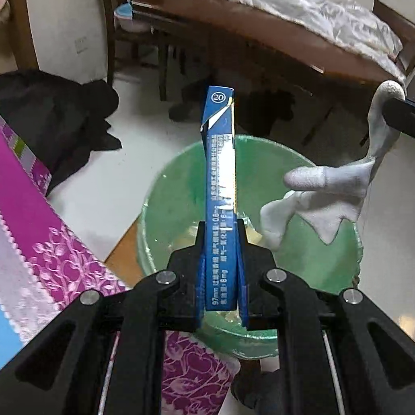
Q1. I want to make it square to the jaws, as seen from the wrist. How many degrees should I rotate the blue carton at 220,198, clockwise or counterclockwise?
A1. Turn it clockwise by 2 deg

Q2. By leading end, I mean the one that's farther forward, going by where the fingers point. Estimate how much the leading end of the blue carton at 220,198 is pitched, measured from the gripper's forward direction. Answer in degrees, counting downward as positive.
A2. -57

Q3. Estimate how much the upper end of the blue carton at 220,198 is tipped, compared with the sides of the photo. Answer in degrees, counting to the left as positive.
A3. 1

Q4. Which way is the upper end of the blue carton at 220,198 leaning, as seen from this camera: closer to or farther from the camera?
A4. Farther from the camera

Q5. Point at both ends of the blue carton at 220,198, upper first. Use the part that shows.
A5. 218,86 and 223,310

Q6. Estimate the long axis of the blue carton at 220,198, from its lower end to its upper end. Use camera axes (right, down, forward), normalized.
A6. (-0.01, -0.99, 0.17)

